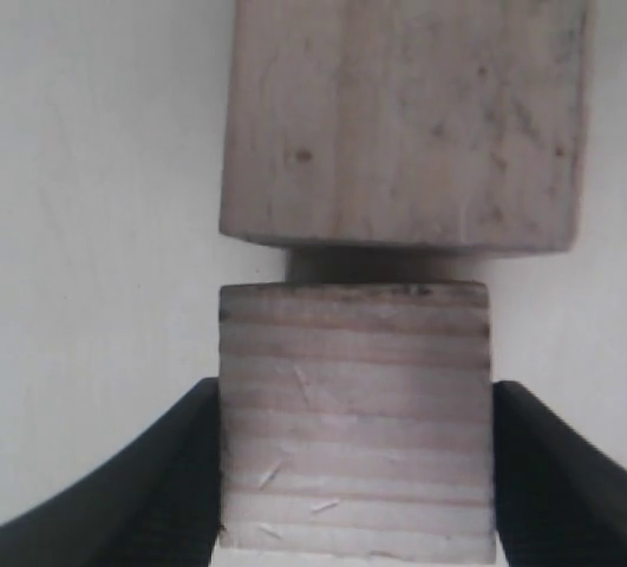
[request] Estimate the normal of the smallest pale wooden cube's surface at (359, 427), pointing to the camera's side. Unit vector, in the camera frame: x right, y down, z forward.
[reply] [-0.14, 0.04, -0.99]
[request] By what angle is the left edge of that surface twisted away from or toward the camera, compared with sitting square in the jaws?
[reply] Away from the camera by 5°
